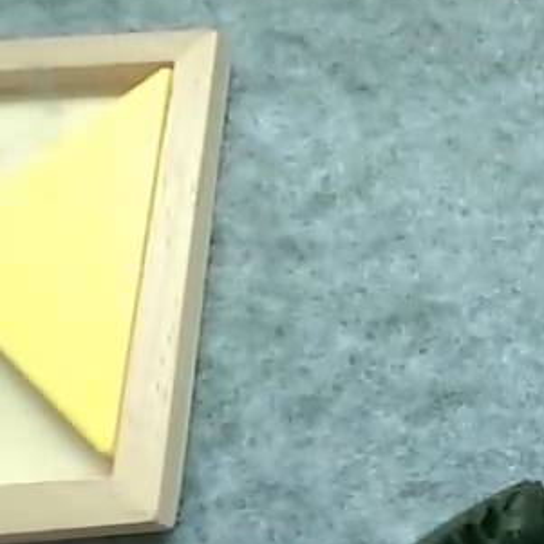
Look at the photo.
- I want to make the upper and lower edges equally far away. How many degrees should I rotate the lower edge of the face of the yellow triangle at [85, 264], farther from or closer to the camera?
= turn it farther from the camera by 32°
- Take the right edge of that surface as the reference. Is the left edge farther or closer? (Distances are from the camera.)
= farther
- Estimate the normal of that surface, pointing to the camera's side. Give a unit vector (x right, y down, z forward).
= [-0.29, -0.48, -0.83]
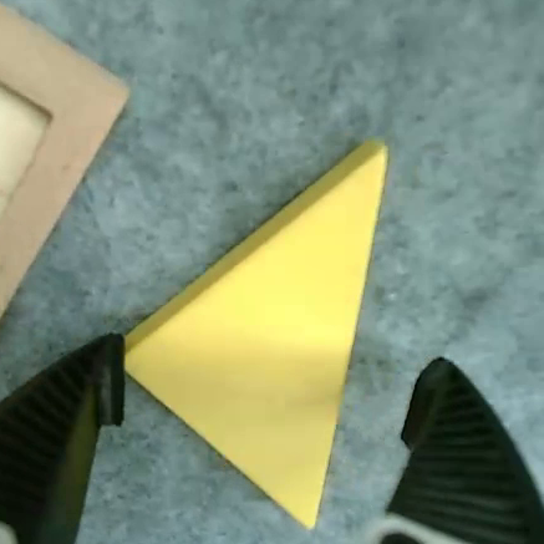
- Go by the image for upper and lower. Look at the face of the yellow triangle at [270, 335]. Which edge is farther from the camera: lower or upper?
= lower
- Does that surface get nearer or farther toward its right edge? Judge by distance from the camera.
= farther
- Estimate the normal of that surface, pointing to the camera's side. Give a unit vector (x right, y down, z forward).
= [0.14, 0.47, -0.87]
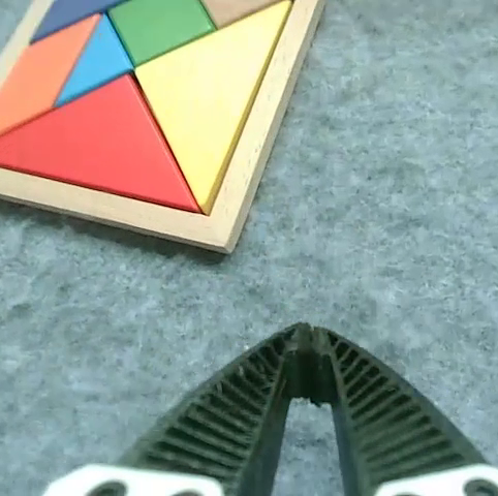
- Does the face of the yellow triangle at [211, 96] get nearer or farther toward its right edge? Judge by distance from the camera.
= nearer
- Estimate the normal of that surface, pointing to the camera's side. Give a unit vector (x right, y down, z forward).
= [-0.24, -0.33, -0.91]
